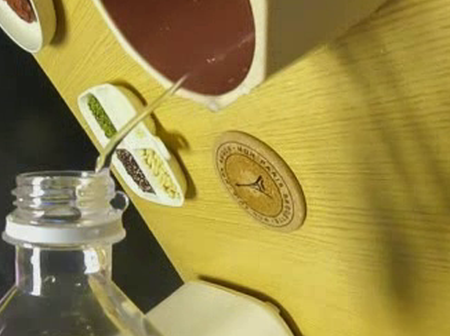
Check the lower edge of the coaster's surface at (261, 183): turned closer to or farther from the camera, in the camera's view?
farther
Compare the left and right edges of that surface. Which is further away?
left
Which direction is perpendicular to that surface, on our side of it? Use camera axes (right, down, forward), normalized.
[-0.74, 0.48, -0.47]
